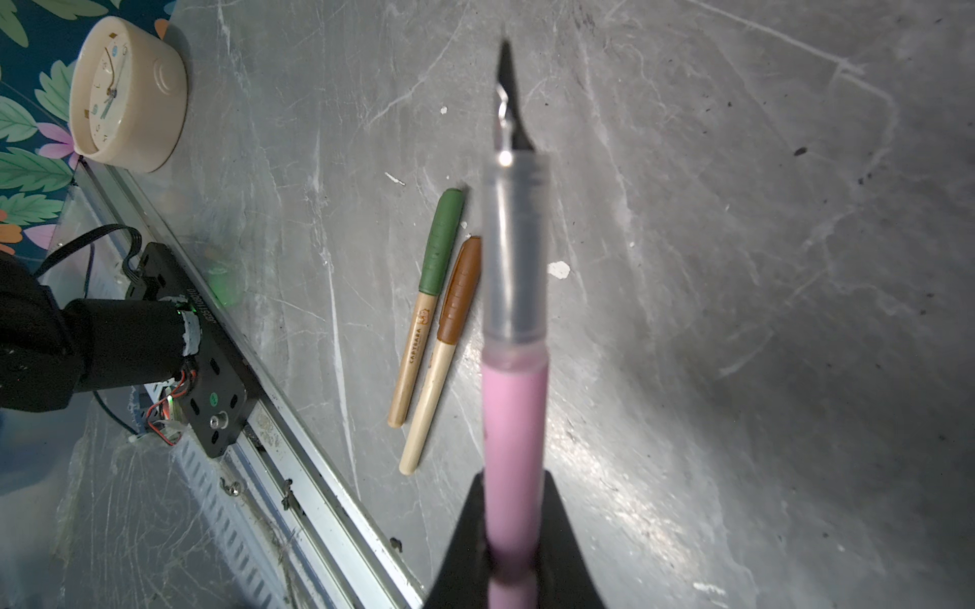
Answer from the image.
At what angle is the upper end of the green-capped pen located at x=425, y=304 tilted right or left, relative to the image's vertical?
Right by 14 deg

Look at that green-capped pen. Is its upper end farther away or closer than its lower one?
Closer

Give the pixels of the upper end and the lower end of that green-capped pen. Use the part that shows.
x=454, y=188 and x=395, y=427

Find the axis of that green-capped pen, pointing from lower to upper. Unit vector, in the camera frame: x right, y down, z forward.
(0.27, -0.95, -0.15)

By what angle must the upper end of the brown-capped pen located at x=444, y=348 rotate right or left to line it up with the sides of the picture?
Turn it left by 17 deg

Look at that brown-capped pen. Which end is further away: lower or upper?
Lower

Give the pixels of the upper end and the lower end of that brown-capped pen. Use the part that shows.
x=478, y=236 and x=406, y=475

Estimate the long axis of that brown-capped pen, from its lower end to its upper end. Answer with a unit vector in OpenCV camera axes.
(0.31, -0.93, -0.17)

